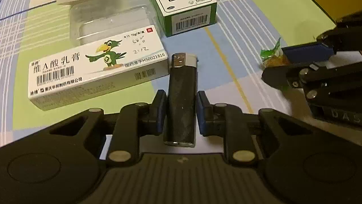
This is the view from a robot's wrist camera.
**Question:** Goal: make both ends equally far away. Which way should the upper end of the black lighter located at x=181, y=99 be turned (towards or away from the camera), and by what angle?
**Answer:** Turn it 27° towards the camera.

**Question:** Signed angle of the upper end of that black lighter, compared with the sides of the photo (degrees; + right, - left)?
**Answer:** 3

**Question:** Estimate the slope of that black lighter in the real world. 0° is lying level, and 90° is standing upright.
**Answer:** 4°.

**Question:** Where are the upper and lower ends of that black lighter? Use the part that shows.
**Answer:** x=184, y=53 and x=179, y=146

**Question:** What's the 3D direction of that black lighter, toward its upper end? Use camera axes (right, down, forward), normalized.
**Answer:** (0.05, -0.91, 0.42)

